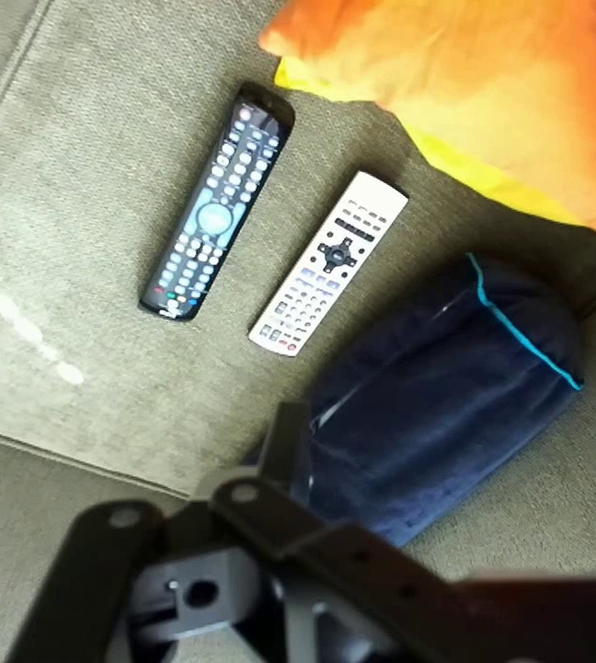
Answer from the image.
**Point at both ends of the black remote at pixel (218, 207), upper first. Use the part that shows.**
(274, 93) and (164, 317)

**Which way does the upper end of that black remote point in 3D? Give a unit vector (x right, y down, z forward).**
x=0.46, y=-0.74, z=-0.49

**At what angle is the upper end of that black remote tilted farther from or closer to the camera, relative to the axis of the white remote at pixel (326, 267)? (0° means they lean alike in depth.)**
1° farther from the camera.

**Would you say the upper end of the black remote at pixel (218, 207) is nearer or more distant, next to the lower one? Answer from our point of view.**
Nearer.

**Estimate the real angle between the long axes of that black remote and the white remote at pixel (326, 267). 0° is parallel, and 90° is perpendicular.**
3°.

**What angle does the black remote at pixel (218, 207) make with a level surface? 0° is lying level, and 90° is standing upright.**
3°.

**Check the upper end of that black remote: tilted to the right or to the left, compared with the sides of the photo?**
To the right.

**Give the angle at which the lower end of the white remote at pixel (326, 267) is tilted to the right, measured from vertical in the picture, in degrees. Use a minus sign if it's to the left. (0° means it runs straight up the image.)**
-34

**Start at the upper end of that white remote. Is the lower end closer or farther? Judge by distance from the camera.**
Farther.

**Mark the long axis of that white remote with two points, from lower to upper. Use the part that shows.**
(269, 352) and (384, 181)

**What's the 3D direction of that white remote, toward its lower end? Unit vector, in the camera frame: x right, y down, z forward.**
x=-0.49, y=0.71, z=0.50

